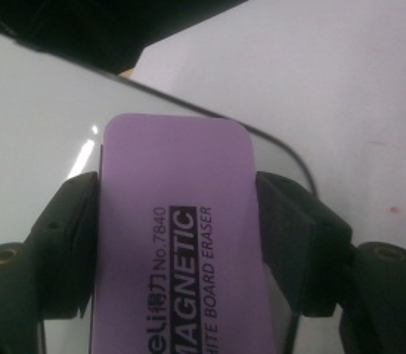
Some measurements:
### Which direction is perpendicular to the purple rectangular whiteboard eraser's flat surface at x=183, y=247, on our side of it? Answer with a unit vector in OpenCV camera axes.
x=0.22, y=-0.33, z=-0.92

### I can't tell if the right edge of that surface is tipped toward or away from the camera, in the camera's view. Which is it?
Away from the camera.

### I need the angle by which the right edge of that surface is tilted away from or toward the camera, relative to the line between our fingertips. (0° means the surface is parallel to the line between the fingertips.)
Away from the camera by 3 deg.

